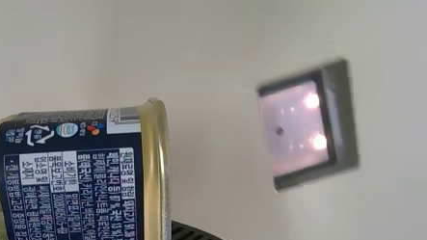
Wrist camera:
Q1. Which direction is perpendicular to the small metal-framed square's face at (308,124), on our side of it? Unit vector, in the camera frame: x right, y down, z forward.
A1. [0.30, 0.01, -0.95]

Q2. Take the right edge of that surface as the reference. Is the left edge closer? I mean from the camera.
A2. yep

